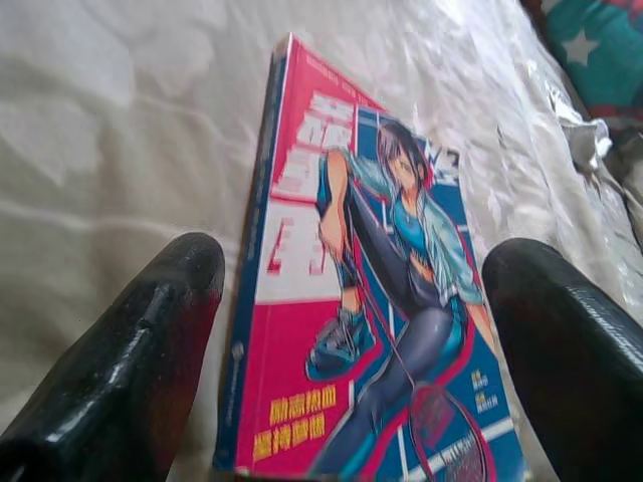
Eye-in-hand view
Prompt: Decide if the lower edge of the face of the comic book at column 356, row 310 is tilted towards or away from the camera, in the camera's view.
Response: Towards the camera.

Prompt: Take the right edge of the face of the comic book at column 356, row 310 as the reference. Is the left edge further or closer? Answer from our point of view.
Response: Closer.

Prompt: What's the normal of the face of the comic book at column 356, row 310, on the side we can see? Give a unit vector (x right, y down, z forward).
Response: (0.62, -0.39, -0.68)

